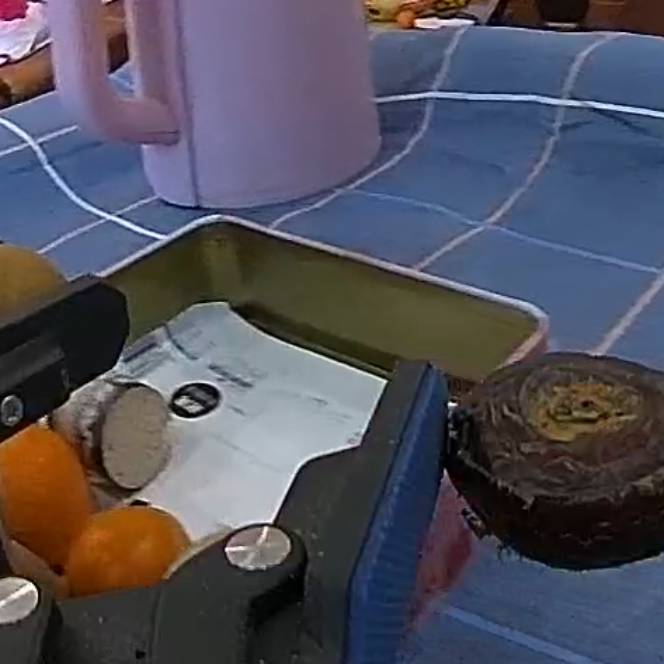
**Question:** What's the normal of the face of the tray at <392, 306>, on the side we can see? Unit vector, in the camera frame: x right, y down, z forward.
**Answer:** (-0.66, 0.54, -0.52)

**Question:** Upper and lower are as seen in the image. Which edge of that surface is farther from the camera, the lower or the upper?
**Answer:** Lower

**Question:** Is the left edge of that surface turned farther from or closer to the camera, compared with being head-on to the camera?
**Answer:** Farther

